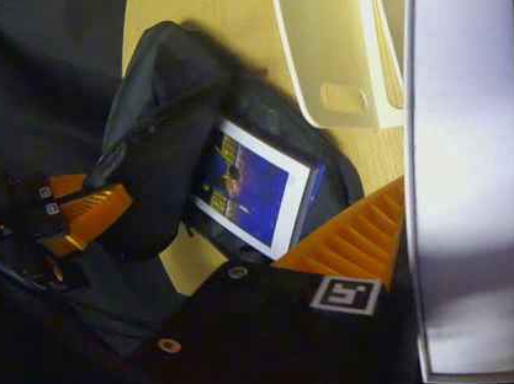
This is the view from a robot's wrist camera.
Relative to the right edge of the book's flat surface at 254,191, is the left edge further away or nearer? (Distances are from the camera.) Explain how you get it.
Normal (right, down, forward): [-0.66, 0.27, -0.70]
Result: further away
